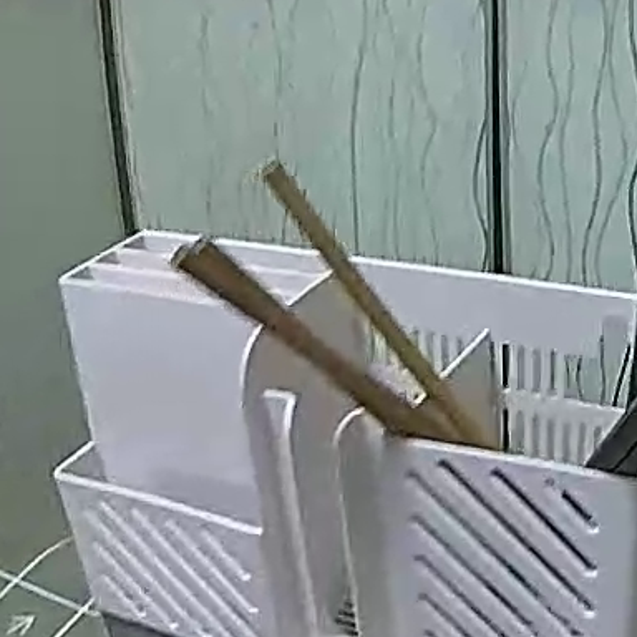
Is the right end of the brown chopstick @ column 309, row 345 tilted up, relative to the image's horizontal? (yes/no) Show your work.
Ends: right column 438, row 445; left column 183, row 244
Result: no

